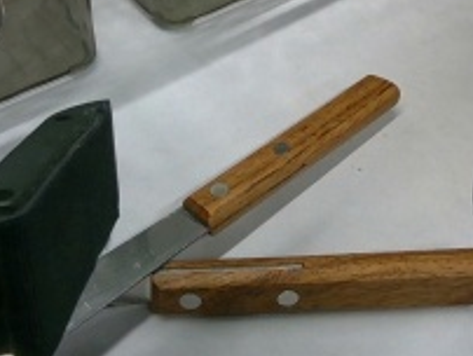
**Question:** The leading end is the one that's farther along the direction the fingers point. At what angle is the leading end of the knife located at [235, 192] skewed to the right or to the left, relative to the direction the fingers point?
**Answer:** to the right by 49°

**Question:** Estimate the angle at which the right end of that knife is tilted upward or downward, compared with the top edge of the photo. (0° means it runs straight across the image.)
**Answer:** upward by 34°

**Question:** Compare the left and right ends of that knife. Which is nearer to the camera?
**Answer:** the left end

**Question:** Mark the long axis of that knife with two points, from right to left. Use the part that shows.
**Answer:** [393, 83] and [58, 312]

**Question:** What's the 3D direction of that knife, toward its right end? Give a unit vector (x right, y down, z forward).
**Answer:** x=0.75, y=-0.50, z=0.43

